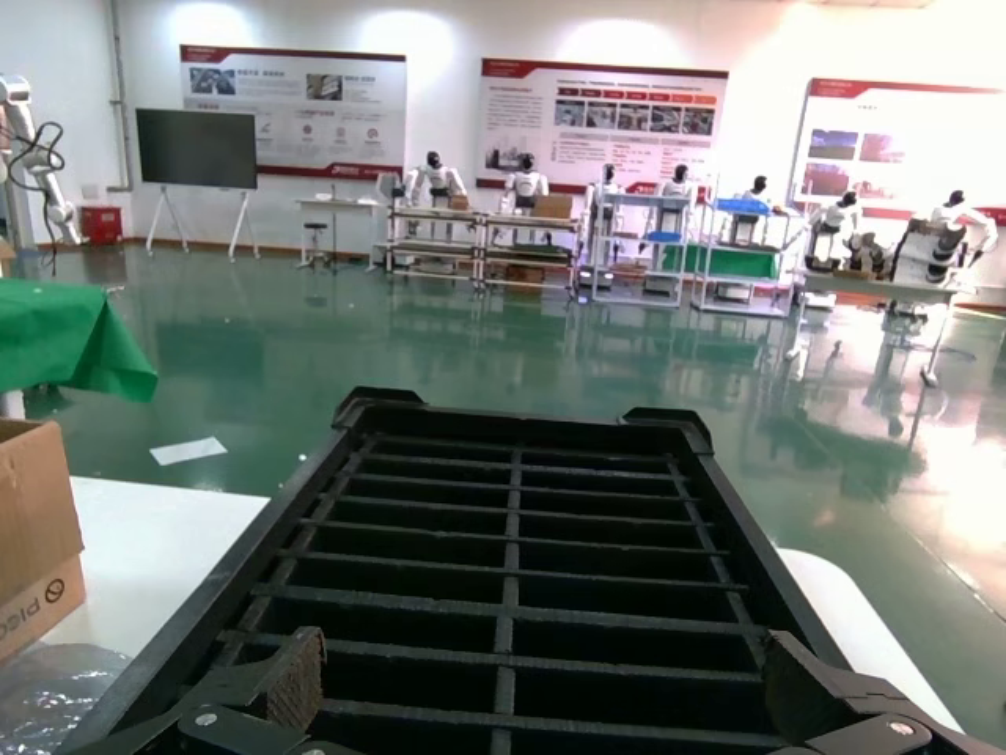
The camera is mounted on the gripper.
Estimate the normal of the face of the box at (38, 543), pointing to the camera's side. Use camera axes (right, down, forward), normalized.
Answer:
x=0.99, y=0.11, z=-0.09
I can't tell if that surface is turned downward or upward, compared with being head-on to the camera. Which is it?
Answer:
Downward.
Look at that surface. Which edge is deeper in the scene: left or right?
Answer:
The right edge.
